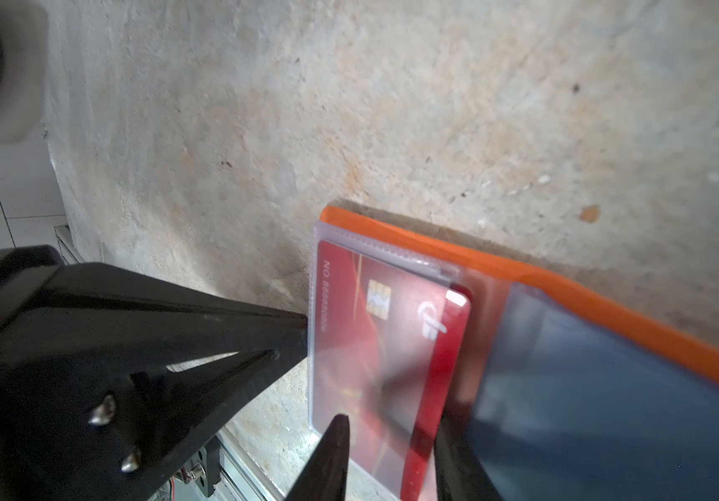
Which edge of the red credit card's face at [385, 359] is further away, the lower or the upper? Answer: Lower.
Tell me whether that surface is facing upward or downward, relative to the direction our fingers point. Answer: Up.
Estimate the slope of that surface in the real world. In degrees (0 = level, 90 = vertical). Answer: 1 degree.
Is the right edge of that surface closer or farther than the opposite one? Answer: Closer.
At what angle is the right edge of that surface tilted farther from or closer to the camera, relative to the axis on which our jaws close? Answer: 32 degrees closer.
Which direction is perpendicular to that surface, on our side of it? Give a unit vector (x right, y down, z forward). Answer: x=-0.60, y=0.20, z=-0.77
